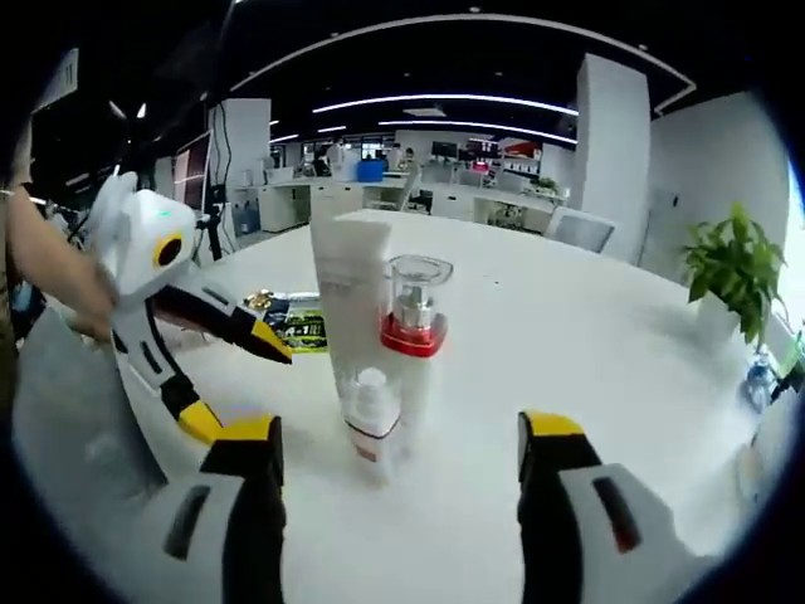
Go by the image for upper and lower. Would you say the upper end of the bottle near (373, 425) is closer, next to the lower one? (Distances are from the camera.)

Yes.

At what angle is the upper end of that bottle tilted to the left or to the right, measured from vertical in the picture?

6° to the left.

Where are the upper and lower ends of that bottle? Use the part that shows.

(367, 368) and (379, 483)

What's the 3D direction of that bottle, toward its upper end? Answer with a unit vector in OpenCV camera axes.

(0.00, -0.93, -0.37)

